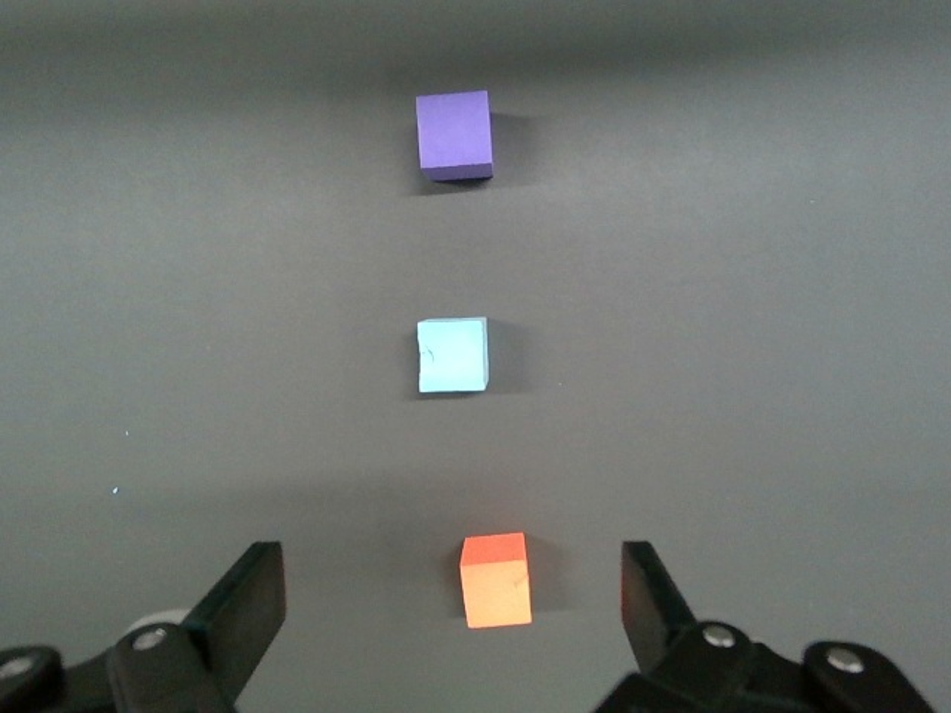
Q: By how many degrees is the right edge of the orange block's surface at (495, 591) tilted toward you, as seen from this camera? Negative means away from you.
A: 0
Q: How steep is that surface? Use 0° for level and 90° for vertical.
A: 2°.
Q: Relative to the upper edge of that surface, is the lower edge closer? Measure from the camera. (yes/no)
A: No.
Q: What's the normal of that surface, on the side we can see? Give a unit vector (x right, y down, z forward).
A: [-0.04, 0.11, -0.99]
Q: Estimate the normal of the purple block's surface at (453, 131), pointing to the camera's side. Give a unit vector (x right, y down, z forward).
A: [-0.07, 0.13, -0.99]
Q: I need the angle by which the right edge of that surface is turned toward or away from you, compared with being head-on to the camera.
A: 6° toward.
